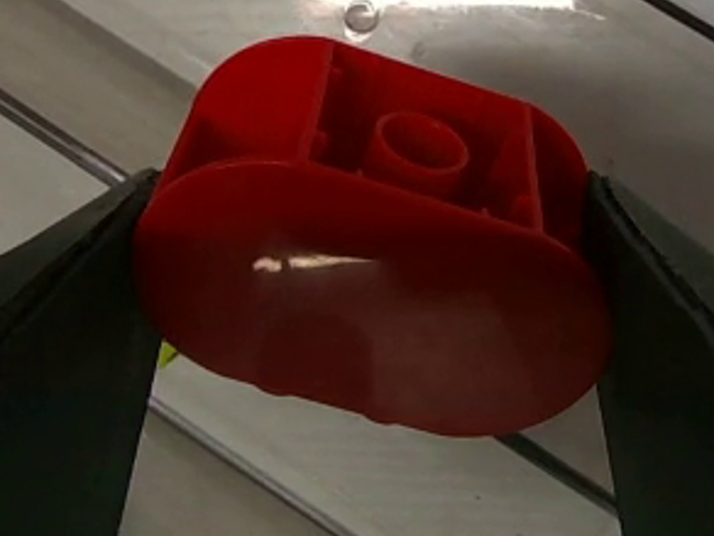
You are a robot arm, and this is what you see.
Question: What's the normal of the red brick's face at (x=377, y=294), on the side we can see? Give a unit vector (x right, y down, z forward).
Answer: (-0.11, 0.65, -0.75)

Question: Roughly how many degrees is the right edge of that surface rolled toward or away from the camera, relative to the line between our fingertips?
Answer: toward the camera by 3°

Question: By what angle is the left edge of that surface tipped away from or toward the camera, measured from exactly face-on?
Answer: away from the camera by 7°

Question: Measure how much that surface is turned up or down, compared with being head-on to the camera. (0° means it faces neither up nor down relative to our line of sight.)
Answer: down by 42°

